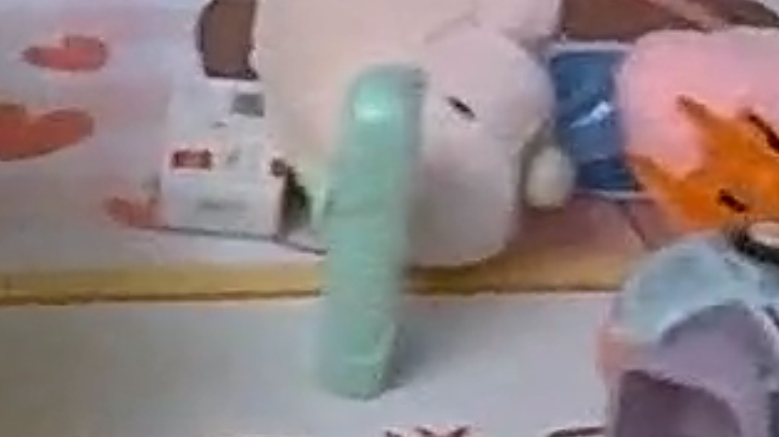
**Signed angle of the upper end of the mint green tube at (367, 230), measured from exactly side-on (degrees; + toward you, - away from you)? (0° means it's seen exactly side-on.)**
26

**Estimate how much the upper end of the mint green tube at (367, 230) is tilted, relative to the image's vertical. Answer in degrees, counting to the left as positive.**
-6

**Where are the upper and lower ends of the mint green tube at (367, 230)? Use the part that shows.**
(382, 62) and (349, 399)

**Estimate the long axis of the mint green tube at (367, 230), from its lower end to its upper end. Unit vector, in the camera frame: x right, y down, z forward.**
(0.10, -0.90, -0.43)

